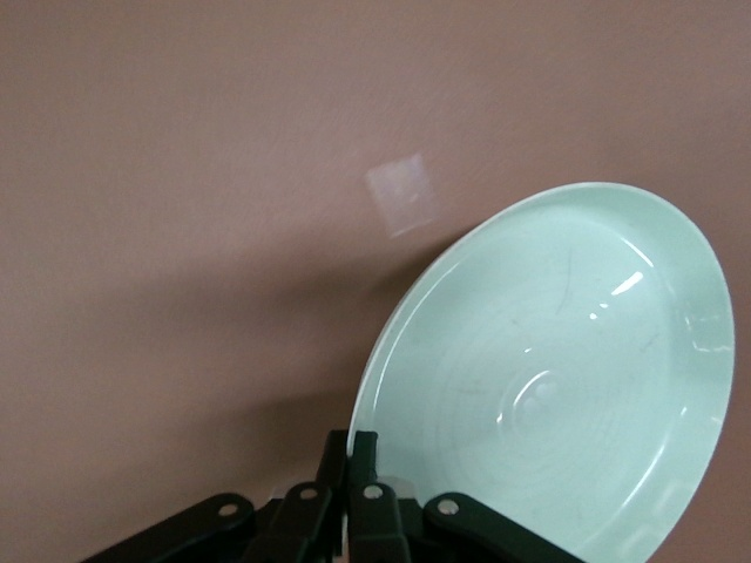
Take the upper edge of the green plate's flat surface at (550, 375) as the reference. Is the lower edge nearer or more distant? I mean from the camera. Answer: More distant.
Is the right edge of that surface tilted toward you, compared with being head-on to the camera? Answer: No.
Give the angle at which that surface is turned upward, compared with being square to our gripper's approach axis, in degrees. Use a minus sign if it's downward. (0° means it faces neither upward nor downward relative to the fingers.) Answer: -8
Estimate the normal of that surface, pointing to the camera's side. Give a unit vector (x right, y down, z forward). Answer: (0.22, 0.20, -0.95)
